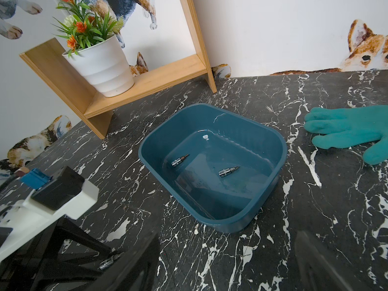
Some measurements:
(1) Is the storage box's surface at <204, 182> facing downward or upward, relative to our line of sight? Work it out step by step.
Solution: Normal (right, down, forward): (-0.35, -0.67, -0.65)
Result: Up
